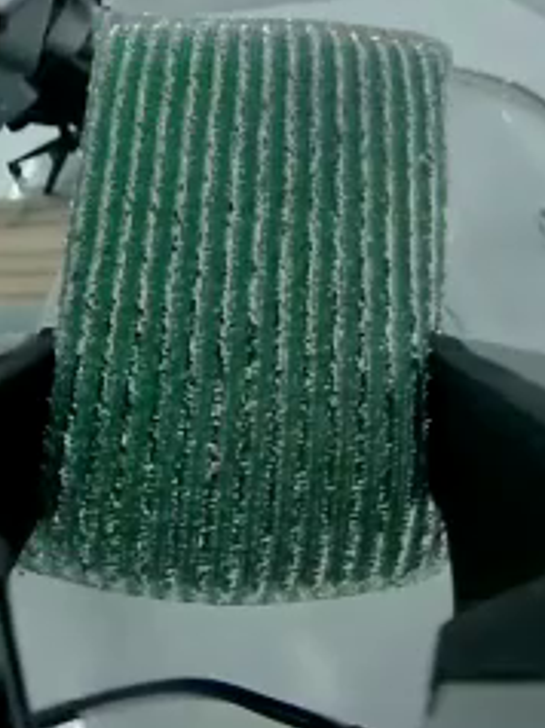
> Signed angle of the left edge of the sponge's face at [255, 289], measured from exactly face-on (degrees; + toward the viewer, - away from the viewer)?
7
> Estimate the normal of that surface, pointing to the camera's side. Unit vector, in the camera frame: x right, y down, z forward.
x=0.16, y=0.18, z=-0.97
